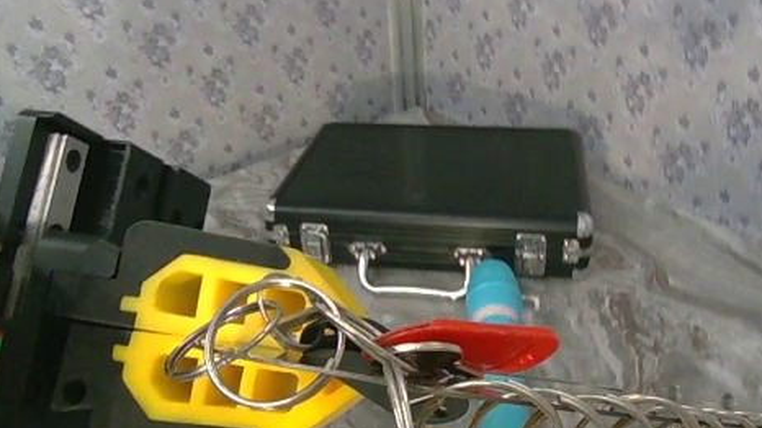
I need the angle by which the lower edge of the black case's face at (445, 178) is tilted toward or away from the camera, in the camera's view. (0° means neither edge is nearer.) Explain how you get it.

Normal (right, down, forward): x=-0.08, y=-0.85, z=-0.52
Result: Toward by 62 degrees

